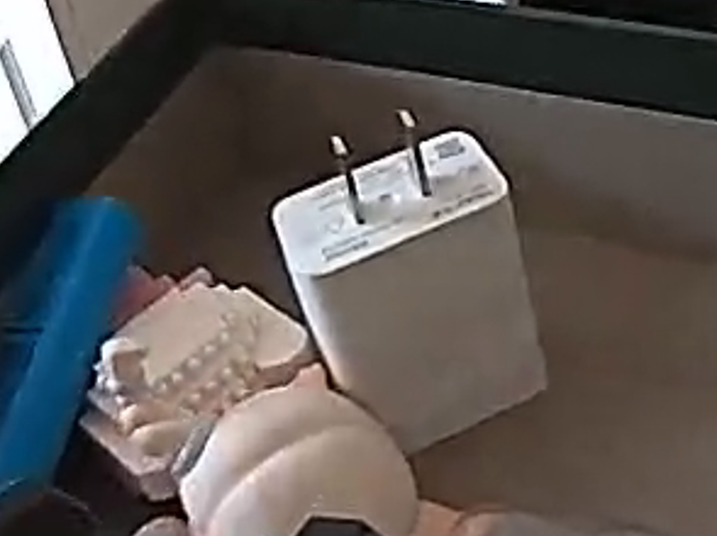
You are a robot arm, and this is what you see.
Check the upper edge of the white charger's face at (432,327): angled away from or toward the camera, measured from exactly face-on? Toward the camera.
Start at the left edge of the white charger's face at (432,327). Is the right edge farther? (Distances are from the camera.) Yep.
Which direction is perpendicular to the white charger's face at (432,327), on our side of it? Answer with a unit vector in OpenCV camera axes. x=0.37, y=0.52, z=-0.77
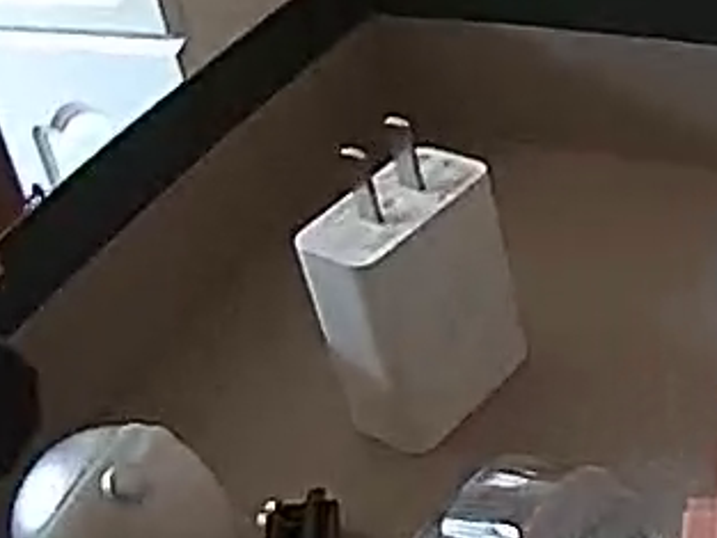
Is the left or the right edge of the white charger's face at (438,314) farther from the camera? The right edge.
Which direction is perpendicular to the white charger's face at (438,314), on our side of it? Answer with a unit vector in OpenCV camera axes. x=0.63, y=0.26, z=-0.74
